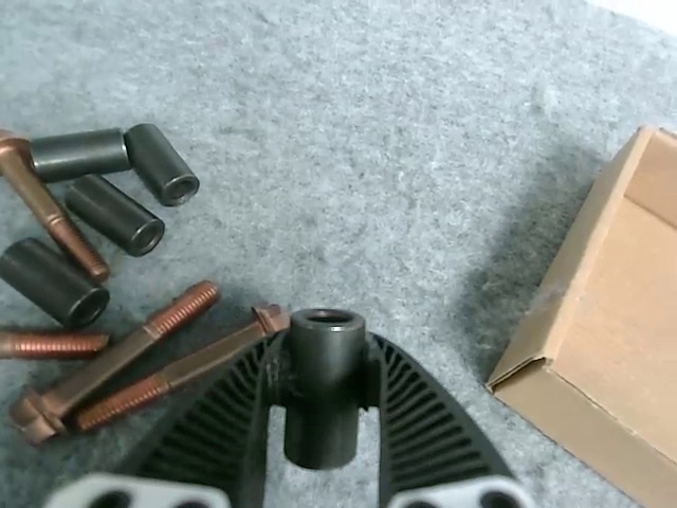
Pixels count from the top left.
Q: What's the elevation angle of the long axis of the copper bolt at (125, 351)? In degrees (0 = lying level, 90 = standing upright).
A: 5 degrees
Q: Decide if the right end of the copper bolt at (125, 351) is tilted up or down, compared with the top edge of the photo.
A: up
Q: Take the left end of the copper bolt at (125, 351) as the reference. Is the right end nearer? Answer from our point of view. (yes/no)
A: no
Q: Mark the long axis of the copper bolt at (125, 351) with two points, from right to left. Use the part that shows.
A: (215, 286) and (17, 429)
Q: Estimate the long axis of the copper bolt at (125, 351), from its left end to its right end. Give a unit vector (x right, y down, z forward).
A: x=0.63, y=-0.52, z=0.57
